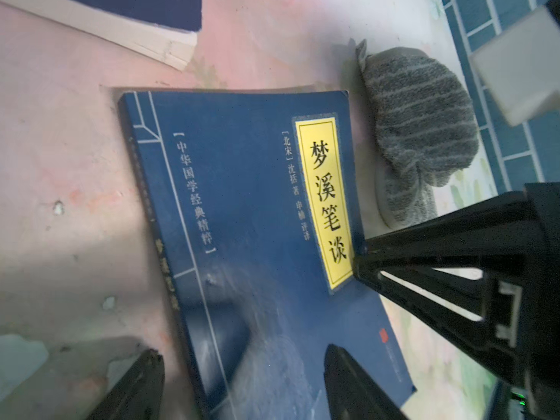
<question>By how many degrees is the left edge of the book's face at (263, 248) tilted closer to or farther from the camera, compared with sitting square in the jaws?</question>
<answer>34° closer.</answer>
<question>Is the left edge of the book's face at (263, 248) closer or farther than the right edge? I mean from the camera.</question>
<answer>Closer.</answer>
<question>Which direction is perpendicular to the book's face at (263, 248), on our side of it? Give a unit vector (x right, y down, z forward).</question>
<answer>[0.67, -0.11, -0.73]</answer>
